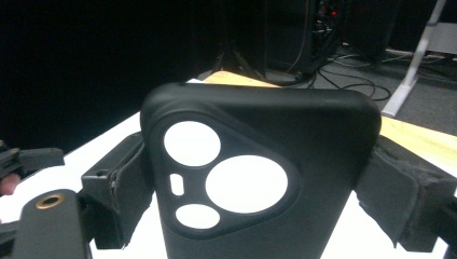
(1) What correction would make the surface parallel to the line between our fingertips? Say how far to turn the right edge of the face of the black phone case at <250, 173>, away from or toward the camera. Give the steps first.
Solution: Normal (right, down, forward): x=0.00, y=0.43, z=-0.91
Line between the fingertips: x=1.00, y=0.01, z=0.01
Result: 0°.
